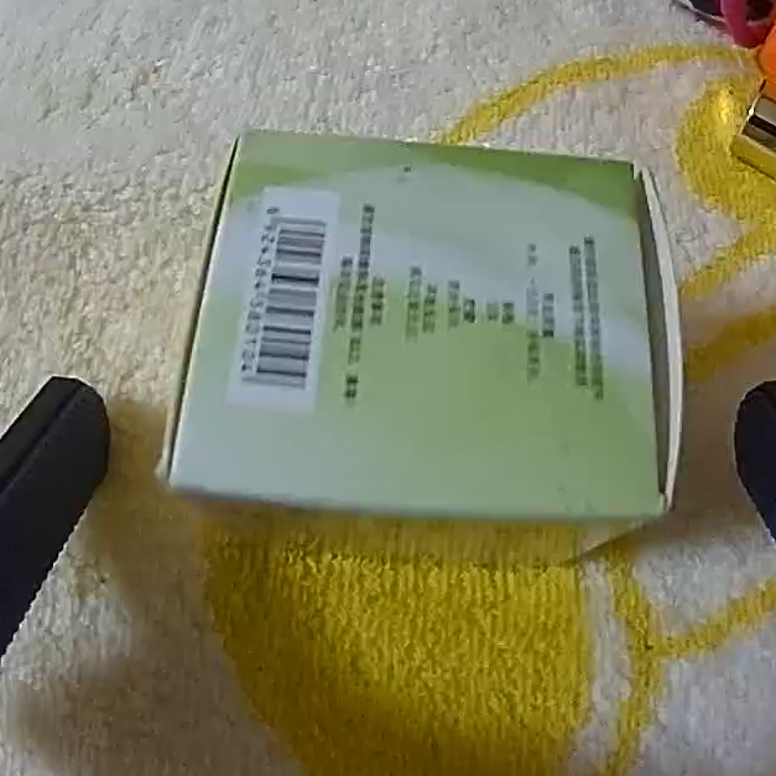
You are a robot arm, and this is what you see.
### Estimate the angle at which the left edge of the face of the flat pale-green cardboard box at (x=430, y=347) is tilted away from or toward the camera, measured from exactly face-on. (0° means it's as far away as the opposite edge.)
5° toward

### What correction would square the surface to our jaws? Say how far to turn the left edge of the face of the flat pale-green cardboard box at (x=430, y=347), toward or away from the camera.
turn it 3° away from the camera

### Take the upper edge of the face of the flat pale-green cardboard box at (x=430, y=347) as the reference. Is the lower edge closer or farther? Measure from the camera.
closer

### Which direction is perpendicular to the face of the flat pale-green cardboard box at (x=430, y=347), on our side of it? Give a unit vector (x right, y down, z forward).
(0.03, -0.31, -0.95)

